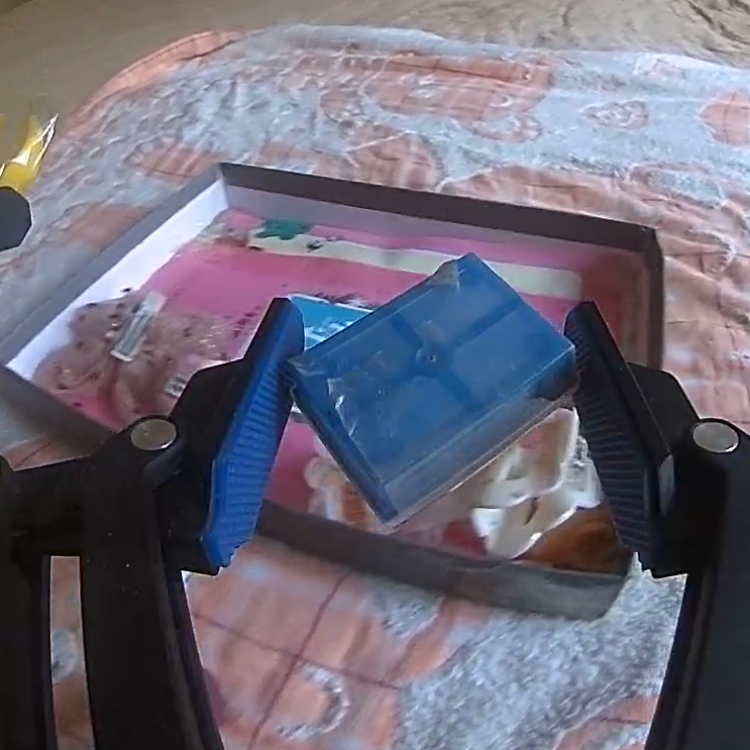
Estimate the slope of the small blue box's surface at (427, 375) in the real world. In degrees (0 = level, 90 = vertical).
17 deg
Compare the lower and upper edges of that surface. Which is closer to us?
lower
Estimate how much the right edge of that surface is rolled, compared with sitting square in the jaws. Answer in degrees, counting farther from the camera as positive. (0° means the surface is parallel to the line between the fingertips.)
-4
